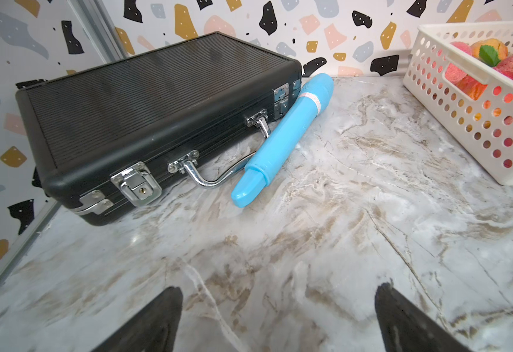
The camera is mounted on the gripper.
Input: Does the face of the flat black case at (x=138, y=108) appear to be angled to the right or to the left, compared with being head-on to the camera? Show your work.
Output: Normal (right, down, forward): x=-0.10, y=-0.66, z=-0.75
Result: Left
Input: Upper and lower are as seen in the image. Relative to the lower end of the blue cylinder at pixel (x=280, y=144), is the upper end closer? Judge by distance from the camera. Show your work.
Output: Ends: upper (x=330, y=76); lower (x=235, y=205)
Axis, lower to upper (right, down, forward): x=0.55, y=-0.70, z=0.46
Result: No
